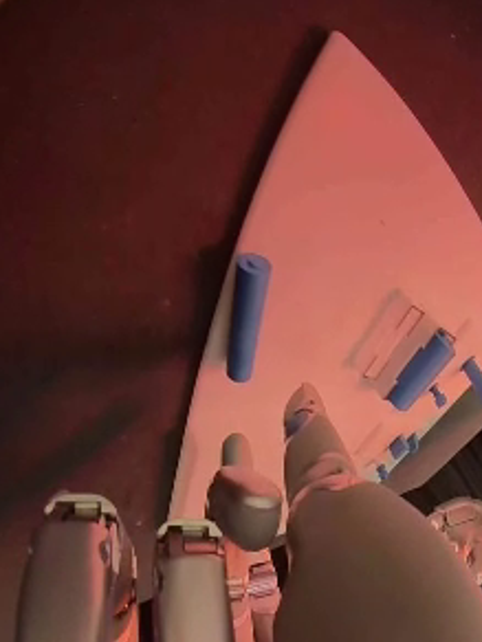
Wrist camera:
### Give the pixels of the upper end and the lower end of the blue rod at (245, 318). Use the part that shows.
(256, 254) and (237, 381)

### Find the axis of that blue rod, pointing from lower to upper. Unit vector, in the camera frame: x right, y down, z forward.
(0.13, -0.83, -0.55)

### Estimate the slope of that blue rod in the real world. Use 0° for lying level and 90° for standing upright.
0°

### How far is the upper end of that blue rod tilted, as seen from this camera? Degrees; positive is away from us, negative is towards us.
-34

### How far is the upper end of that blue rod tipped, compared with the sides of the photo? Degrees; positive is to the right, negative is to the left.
9

